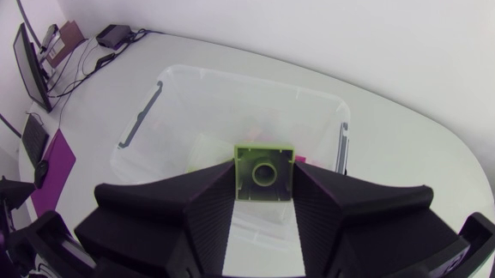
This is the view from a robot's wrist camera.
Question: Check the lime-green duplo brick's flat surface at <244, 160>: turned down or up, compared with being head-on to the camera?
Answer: down

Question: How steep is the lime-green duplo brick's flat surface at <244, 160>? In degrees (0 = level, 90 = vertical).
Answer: 35°

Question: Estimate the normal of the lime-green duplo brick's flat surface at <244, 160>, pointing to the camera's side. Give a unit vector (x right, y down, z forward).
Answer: (-0.09, 0.15, -0.98)

